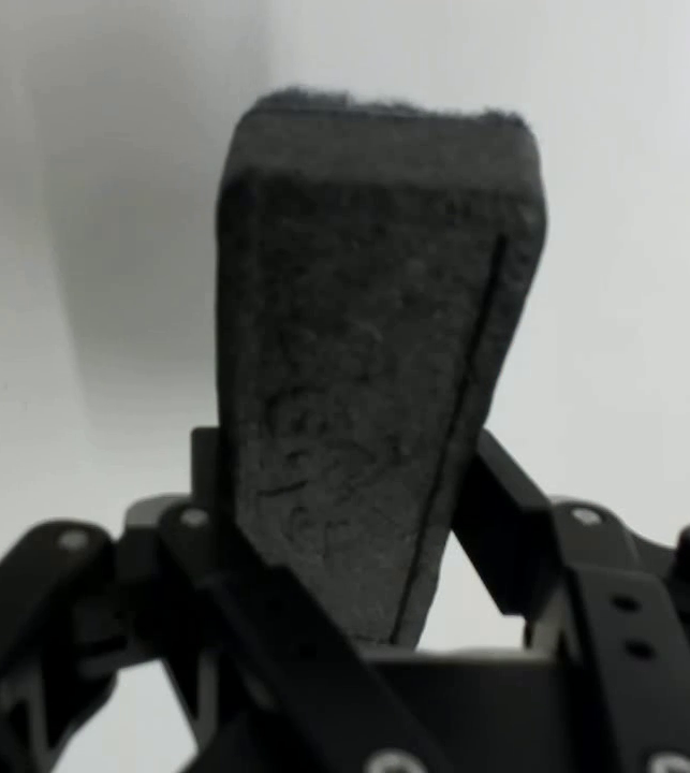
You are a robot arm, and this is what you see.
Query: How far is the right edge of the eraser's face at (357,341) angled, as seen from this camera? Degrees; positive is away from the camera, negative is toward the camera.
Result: 3
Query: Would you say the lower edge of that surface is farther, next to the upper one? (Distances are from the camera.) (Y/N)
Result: Y
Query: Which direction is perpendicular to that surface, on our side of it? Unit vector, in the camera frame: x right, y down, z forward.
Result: x=0.03, y=0.54, z=-0.84
